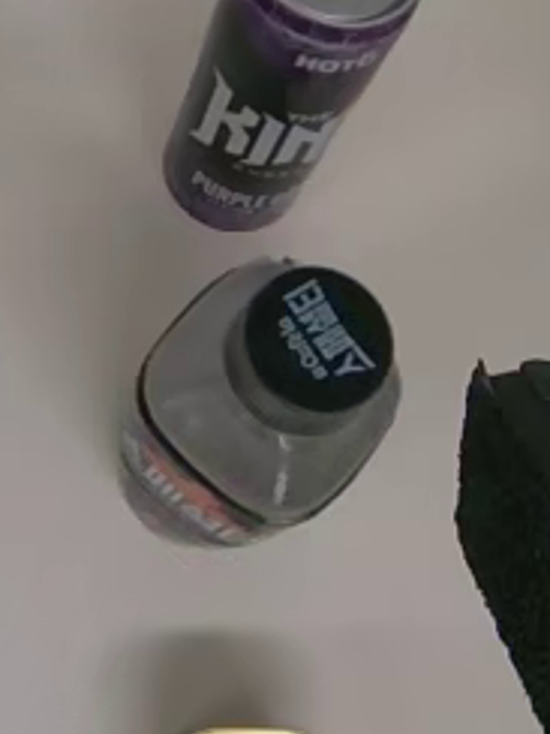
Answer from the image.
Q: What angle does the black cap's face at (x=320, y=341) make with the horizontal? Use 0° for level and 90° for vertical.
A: 2 deg.
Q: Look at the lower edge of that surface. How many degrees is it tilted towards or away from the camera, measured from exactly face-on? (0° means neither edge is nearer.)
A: Towards by 17 deg.
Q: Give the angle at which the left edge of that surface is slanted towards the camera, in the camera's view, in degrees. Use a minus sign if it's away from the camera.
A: 15
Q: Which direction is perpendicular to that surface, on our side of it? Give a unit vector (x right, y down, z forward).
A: [0.21, -0.26, -0.94]
